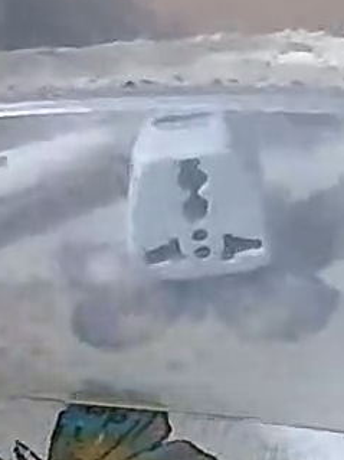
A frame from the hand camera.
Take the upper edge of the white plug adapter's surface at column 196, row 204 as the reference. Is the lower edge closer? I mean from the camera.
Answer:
no
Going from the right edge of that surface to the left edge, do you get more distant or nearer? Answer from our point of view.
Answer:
more distant
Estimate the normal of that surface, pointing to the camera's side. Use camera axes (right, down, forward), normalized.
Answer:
x=-0.29, y=0.55, z=-0.78
